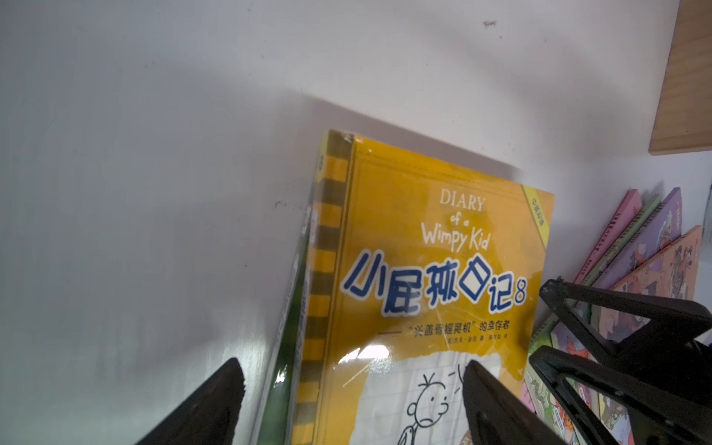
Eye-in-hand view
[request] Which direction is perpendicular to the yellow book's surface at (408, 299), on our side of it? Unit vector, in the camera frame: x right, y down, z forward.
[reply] [0.41, 0.07, -0.91]
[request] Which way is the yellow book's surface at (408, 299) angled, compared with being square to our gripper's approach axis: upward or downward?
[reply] up
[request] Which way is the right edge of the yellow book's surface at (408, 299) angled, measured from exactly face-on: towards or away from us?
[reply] away
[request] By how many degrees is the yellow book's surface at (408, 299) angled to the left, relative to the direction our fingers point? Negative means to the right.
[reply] -25
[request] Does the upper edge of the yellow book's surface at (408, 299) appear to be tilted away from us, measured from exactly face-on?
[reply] no
